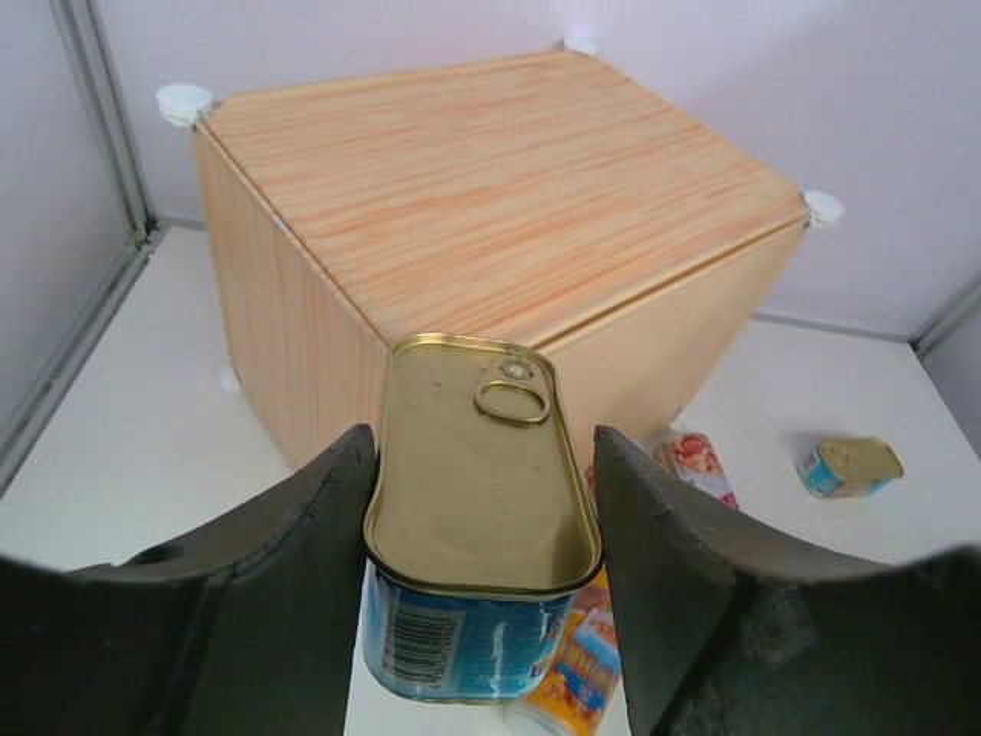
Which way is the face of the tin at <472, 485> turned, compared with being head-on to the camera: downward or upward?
Up
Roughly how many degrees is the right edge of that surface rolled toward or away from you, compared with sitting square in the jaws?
10° away
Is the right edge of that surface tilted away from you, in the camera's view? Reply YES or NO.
YES
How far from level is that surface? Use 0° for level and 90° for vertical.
12°
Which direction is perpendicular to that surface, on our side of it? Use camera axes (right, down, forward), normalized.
x=0.15, y=-0.79, z=-0.59
